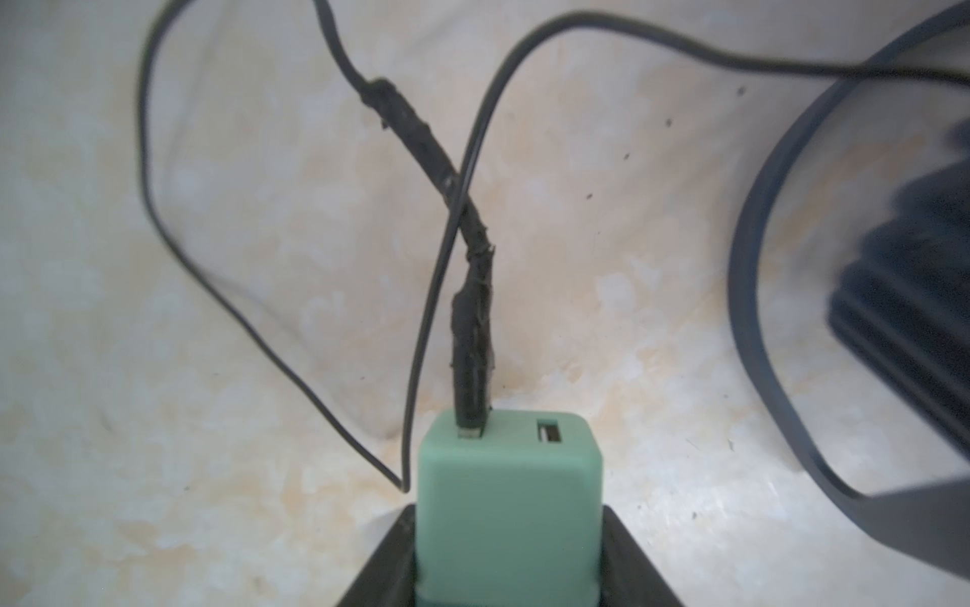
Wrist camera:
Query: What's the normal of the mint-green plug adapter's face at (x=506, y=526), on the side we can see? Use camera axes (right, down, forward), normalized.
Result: x=-0.08, y=-0.03, z=-1.00
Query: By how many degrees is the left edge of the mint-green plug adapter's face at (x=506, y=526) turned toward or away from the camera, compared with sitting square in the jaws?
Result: Away by 3 degrees
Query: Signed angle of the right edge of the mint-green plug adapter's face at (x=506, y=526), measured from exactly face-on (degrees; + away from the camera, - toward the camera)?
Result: -1
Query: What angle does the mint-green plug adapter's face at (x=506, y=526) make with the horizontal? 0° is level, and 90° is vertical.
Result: 9 degrees
